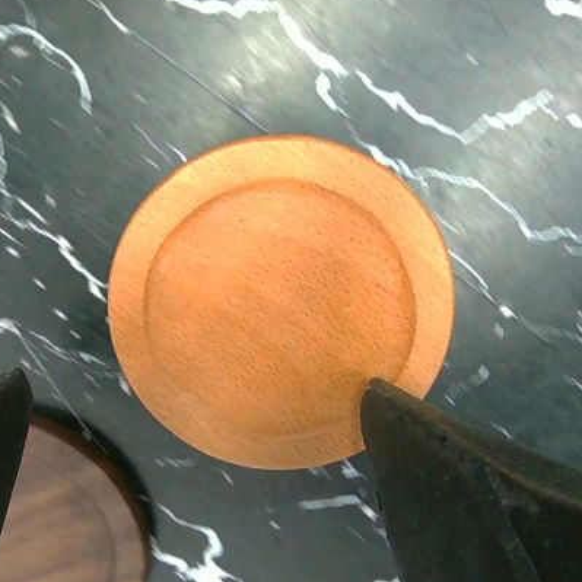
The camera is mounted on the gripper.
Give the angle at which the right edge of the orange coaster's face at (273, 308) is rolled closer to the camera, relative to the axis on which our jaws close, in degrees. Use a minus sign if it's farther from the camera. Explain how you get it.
Normal (right, down, forward): [-0.01, 0.25, -0.97]
Line between the fingertips: [0.99, 0.01, 0.15]
Result: 9
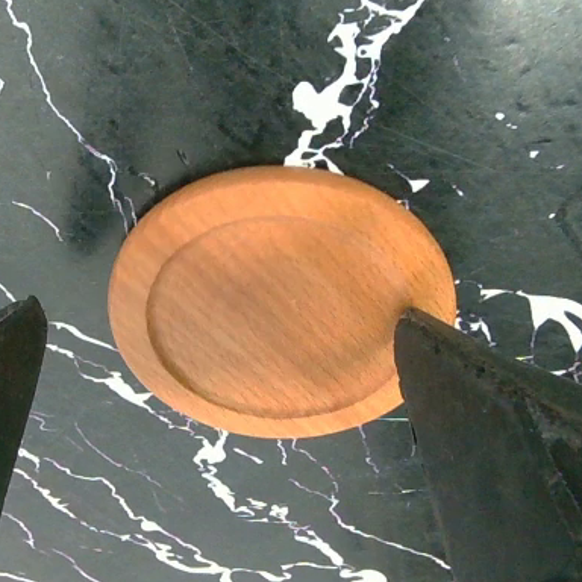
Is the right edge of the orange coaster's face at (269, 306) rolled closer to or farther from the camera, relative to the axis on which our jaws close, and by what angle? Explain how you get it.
Normal (right, down, forward): [0.01, 0.59, -0.81]
Line between the fingertips: [0.99, 0.00, 0.10]
Result: 4° closer.
